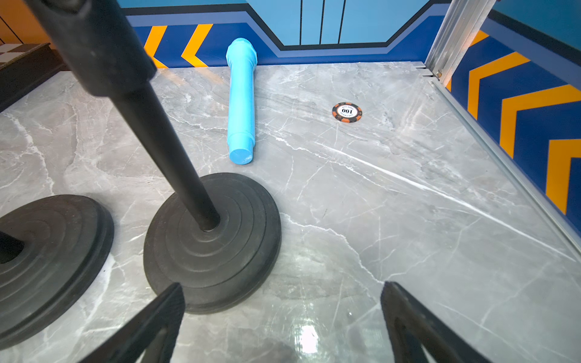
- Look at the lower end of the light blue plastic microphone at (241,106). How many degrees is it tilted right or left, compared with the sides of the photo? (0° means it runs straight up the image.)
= right by 1°
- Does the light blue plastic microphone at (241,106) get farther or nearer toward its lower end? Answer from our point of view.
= nearer
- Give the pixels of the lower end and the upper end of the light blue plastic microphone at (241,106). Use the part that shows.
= (241,164) and (240,37)
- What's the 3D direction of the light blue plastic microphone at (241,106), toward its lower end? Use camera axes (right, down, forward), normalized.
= x=0.14, y=0.82, z=-0.56
